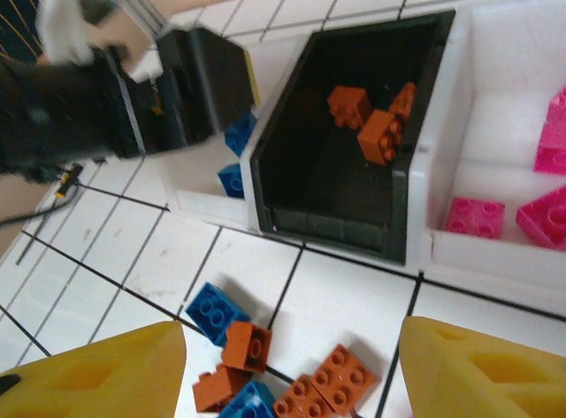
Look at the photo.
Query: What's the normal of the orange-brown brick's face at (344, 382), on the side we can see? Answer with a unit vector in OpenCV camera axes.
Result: (-0.41, -0.49, -0.77)
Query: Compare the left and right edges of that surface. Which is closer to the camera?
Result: right
